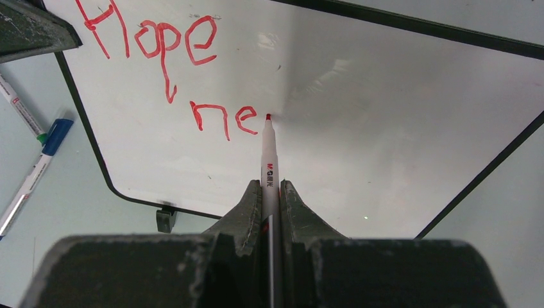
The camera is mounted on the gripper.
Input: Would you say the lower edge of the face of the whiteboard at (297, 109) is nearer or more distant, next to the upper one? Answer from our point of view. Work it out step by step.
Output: Normal (right, down, forward): [-0.13, 0.67, -0.73]
Result: More distant
